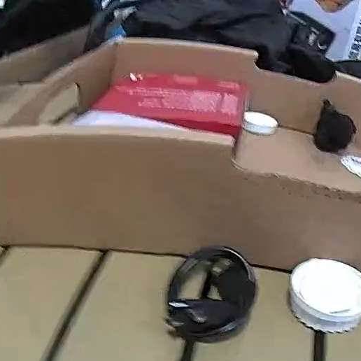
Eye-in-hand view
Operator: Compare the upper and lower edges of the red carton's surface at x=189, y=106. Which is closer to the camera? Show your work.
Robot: Normal (right, down, forward): x=0.10, y=-0.84, z=-0.53
Result: Lower
